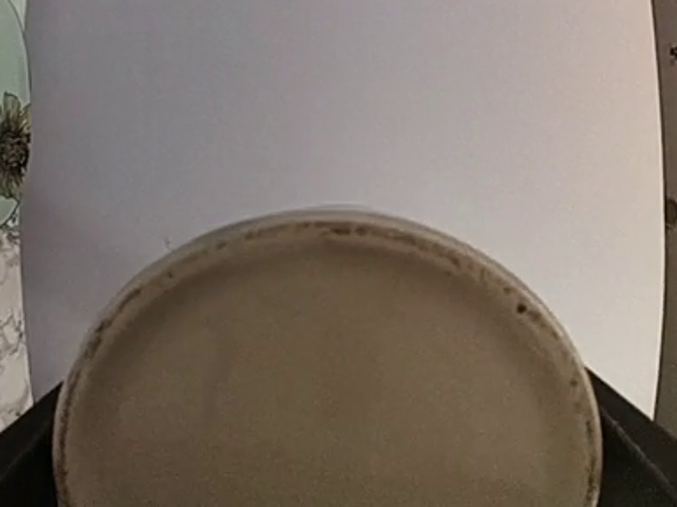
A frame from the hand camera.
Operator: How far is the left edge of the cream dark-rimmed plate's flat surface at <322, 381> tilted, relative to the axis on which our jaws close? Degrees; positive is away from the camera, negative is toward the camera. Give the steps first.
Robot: Normal (right, down, forward): (0.05, 0.01, -1.00)
Line between the fingertips: (1.00, -0.02, 0.01)
Result: -2
